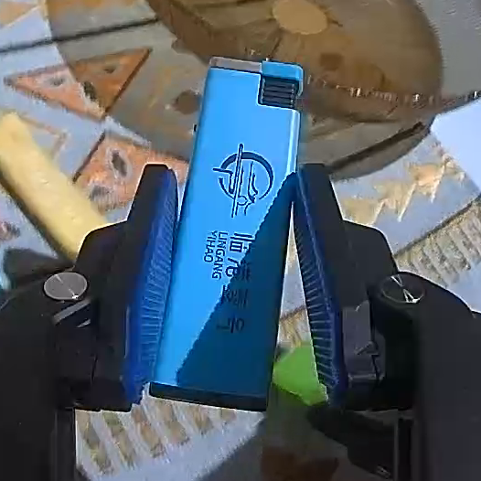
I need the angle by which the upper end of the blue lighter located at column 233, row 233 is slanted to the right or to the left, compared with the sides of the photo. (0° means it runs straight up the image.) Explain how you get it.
Ends: upper column 263, row 60; lower column 201, row 403
Result: To the right by 10°.
